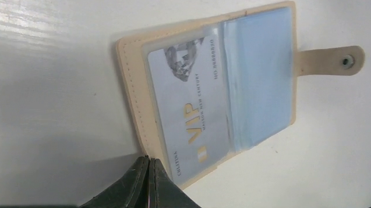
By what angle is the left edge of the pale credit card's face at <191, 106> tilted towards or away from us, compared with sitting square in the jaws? Towards us by 33 degrees.
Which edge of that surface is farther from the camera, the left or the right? The right edge.
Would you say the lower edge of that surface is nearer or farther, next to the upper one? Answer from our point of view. Farther.
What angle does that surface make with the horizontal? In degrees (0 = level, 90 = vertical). 1 degree.
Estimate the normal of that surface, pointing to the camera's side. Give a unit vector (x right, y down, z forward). (0.61, 0.13, -0.78)
